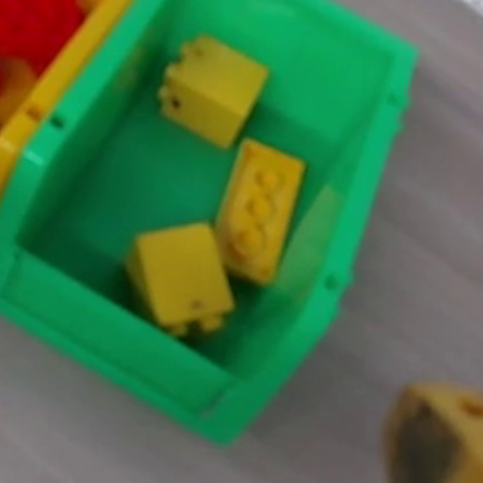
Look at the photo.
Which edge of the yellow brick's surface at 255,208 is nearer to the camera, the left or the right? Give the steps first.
Normal (right, down, forward): [0.30, -0.36, -0.88]
Result: The left edge.
